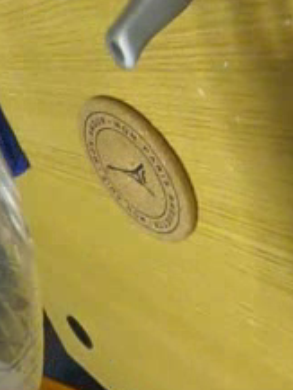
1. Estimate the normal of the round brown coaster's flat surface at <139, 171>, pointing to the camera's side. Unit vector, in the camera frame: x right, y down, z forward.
[-0.78, 0.48, -0.40]
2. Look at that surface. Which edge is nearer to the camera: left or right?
The right edge
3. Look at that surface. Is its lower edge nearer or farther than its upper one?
Farther
